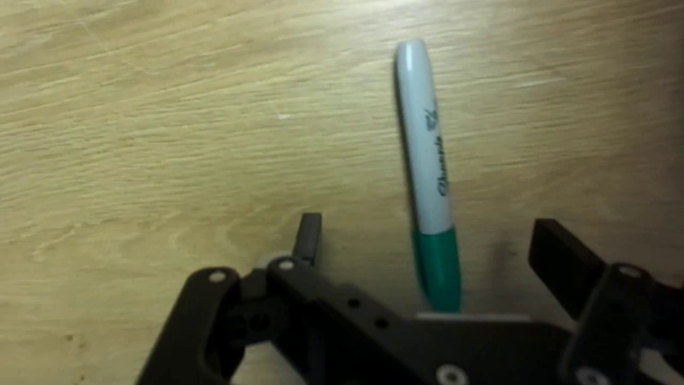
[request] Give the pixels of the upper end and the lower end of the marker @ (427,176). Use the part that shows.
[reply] (409,40) and (446,311)
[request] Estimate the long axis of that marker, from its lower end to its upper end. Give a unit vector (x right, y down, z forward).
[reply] x=-0.18, y=-0.96, z=-0.23
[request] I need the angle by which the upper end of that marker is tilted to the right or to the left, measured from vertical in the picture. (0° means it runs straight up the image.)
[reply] to the left by 8°
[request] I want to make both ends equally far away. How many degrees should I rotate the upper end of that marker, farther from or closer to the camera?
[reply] turn it farther from the camera by 15°
